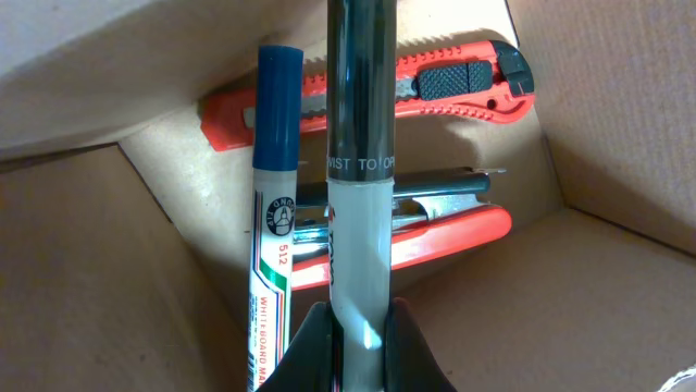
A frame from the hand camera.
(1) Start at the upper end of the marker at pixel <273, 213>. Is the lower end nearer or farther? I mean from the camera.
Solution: Farther.
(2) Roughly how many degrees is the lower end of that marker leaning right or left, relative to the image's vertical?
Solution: Left by 3°.
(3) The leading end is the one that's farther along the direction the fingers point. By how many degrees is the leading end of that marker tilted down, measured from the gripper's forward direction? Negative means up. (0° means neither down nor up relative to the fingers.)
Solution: -75
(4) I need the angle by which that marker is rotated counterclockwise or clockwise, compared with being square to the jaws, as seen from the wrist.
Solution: Clockwise by 5°.
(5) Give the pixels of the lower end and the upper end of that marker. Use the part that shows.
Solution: <265, 389> and <282, 46>
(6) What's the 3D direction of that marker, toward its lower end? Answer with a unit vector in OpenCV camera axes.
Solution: [-0.09, 0.98, 0.19]
